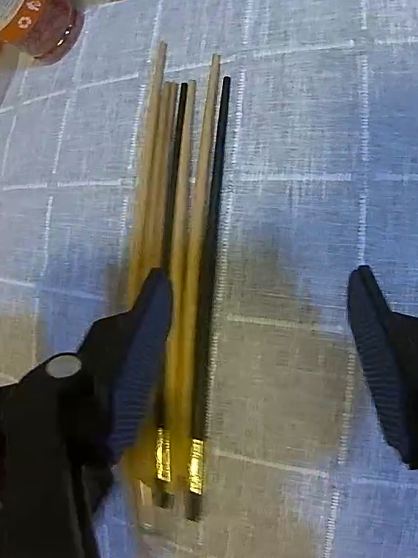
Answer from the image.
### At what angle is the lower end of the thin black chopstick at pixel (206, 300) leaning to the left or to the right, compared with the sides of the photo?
4 degrees left

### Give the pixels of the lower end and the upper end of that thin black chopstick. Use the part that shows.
(194, 521) and (226, 76)

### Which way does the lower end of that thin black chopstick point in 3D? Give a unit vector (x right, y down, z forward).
x=-0.08, y=1.00, z=-0.02

